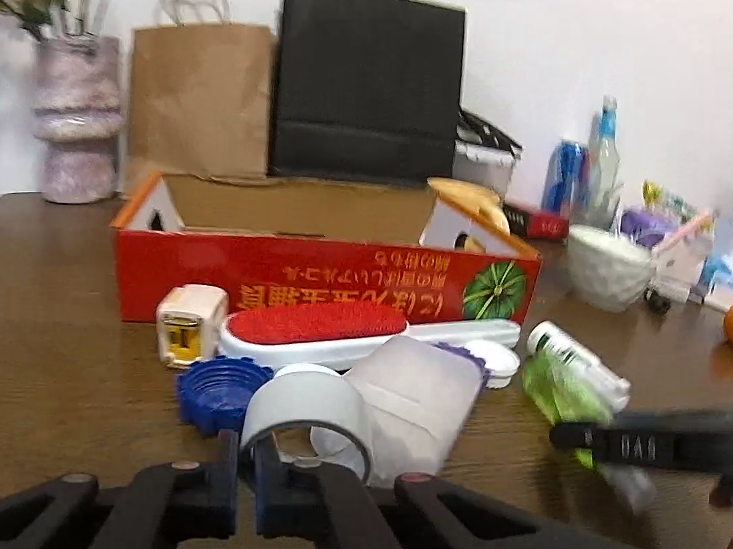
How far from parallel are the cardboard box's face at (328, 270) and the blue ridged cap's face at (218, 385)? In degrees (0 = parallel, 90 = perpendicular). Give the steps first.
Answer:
Normal (right, down, forward): (0.26, 0.40, -0.88)
Other normal: (0.09, -0.92, -0.38)
Result: 90 degrees.
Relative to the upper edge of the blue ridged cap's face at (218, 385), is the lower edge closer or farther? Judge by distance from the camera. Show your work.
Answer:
Normal (right, down, forward): (0.09, -0.92, -0.38)
Result: Closer.
